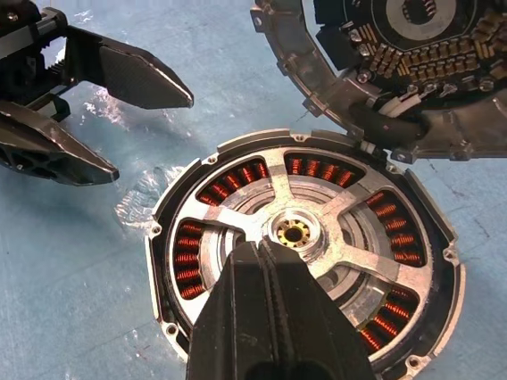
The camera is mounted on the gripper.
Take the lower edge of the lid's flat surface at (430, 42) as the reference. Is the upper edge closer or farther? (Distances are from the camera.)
Closer

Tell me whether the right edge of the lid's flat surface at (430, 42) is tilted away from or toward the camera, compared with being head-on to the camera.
Toward

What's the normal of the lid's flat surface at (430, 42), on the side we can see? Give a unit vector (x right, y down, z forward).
[-0.61, 0.60, -0.52]

